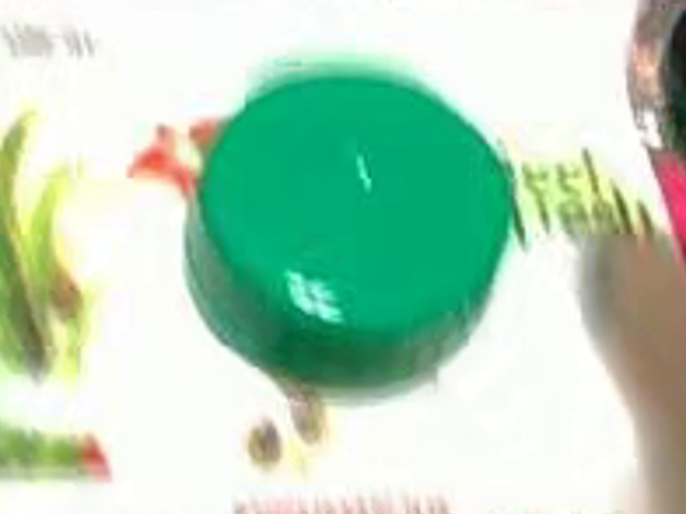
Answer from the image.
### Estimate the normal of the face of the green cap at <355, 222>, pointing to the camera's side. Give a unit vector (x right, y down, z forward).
x=0.10, y=-0.43, z=-0.90

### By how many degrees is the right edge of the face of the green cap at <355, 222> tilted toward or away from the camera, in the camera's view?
away from the camera by 7°

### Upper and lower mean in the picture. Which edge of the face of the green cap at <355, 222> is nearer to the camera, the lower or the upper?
the lower edge

